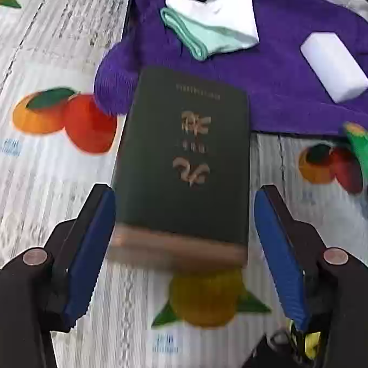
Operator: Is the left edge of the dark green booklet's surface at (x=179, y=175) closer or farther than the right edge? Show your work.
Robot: Normal (right, down, forward): x=0.27, y=-0.36, z=-0.89
Result: Closer.
